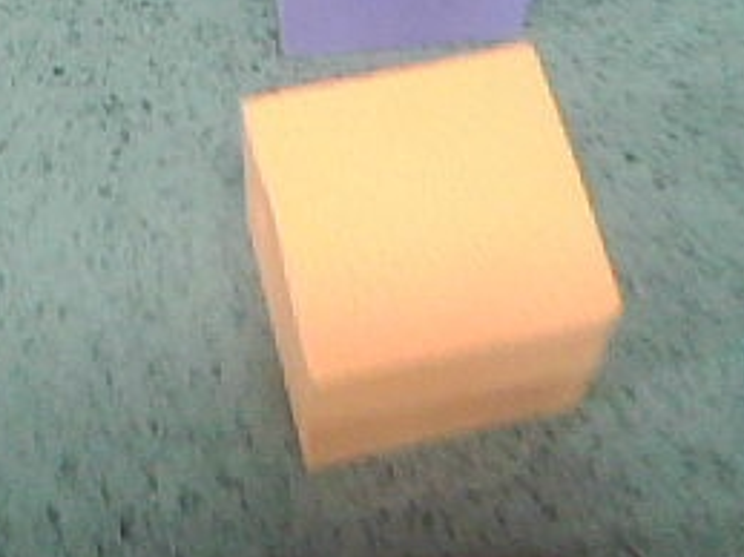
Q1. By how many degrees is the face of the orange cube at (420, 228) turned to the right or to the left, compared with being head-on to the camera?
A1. Right by 5°.

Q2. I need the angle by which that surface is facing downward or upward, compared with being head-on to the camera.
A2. Up by 23°.

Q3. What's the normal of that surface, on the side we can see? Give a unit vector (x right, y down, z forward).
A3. x=0.04, y=-0.36, z=-0.93

